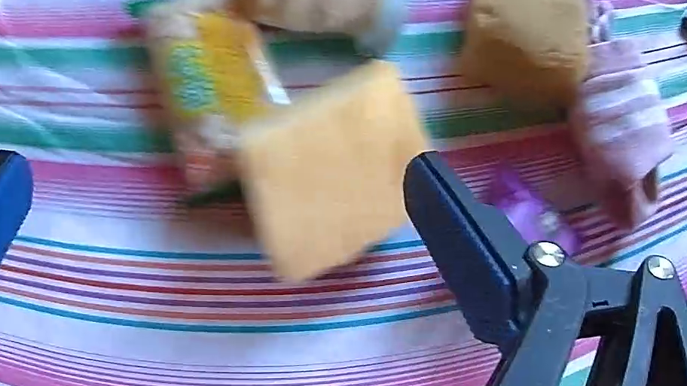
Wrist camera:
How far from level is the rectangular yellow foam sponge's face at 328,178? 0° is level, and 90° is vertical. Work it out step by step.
Normal (right, down, forward): (0.29, 0.16, -0.95)
Up: (0.13, -0.23, -0.96)
Result: 24 deg
